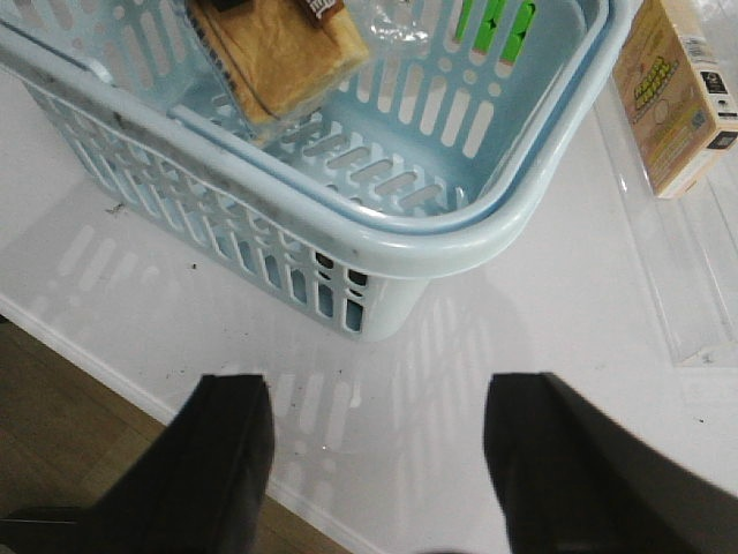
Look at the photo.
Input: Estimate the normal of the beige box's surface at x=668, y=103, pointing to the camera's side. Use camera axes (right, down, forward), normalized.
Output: [-0.99, 0.00, -0.12]
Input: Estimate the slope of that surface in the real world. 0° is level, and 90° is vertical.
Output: 90°.
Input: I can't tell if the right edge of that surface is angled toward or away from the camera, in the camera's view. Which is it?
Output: Toward.
